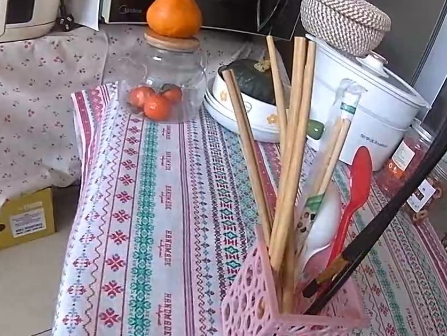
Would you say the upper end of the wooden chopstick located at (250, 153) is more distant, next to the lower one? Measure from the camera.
Nope.
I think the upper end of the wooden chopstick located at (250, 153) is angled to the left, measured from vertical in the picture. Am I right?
Yep.
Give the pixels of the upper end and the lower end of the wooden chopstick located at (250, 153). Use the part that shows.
(227, 70) and (268, 239)
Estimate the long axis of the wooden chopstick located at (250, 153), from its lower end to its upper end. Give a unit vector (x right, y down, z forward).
[-0.24, -0.95, -0.22]
